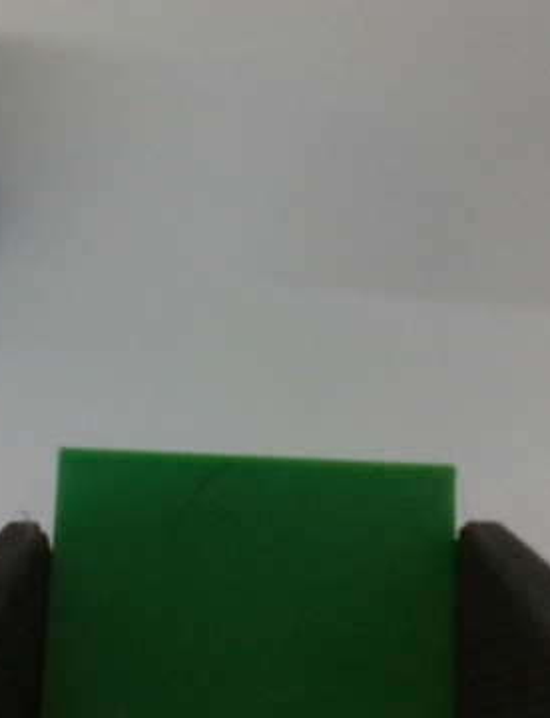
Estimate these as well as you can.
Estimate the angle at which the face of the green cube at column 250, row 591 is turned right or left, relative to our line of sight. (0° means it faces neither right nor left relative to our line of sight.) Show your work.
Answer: Normal (right, down, forward): (0.14, -0.24, -0.96)
Result: Right by 6 degrees.
